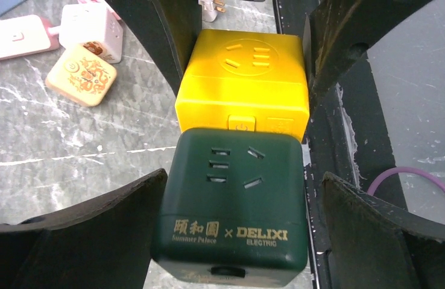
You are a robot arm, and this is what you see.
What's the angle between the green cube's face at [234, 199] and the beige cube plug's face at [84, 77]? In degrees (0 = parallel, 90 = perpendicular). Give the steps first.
Normal (right, down, forward): (-0.06, -0.56, -0.83)
Other normal: (0.55, 0.08, -0.83)
Result: 52°
